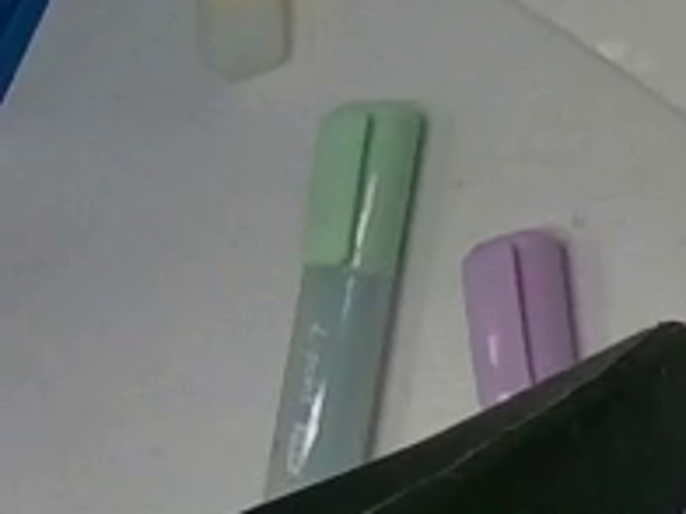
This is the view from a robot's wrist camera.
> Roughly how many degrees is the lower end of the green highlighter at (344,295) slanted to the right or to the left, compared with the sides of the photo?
8 degrees left
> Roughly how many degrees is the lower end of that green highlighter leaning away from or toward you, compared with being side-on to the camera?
1 degree toward
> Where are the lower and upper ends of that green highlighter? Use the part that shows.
(317,496) and (371,99)
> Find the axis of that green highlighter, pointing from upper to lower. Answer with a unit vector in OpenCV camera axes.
[-0.11, 0.99, -0.05]
